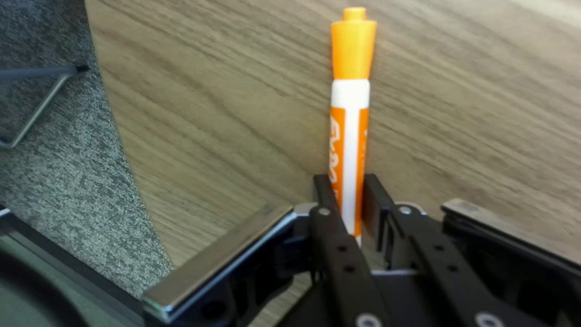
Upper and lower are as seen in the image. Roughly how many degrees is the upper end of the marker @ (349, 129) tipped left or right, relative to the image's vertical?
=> 1 deg right
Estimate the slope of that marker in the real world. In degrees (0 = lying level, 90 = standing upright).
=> 2 deg
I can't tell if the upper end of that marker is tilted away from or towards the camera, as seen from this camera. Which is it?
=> towards
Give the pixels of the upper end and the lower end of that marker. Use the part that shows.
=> (351, 7) and (346, 243)
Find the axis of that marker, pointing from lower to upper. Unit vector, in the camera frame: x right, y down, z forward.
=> x=-0.02, y=-0.97, z=-0.25
